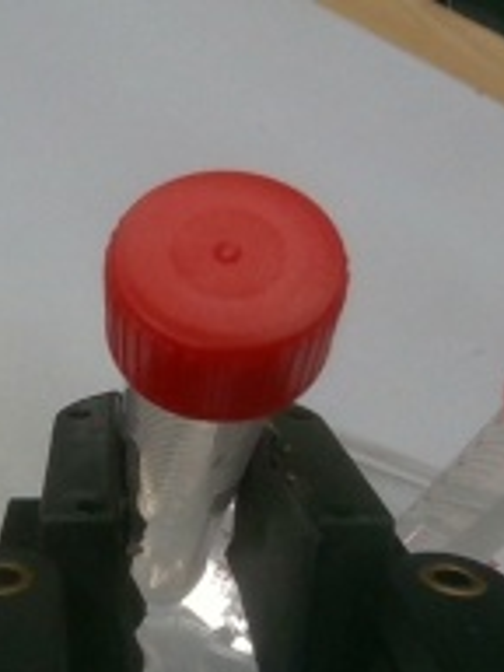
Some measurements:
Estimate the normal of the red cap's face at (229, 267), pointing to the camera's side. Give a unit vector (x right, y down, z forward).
(0.15, -0.55, -0.82)
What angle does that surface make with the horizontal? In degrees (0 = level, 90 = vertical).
8°
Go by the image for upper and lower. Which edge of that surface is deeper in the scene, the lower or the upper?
Upper
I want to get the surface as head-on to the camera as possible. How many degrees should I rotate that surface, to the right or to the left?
Turn it left by 9°
